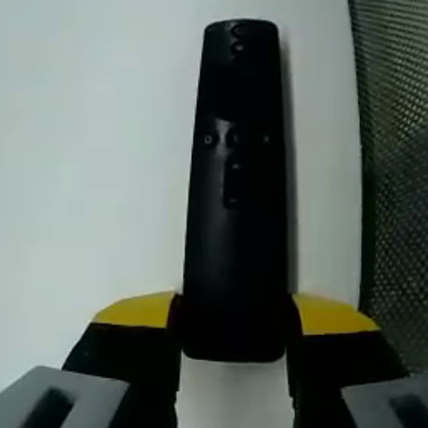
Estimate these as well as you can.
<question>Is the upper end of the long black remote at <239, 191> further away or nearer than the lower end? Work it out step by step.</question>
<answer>Ends: upper <243, 20>; lower <235, 361>
Axis, lower to upper (right, down, forward): x=0.04, y=-0.99, z=0.14
Result: further away</answer>
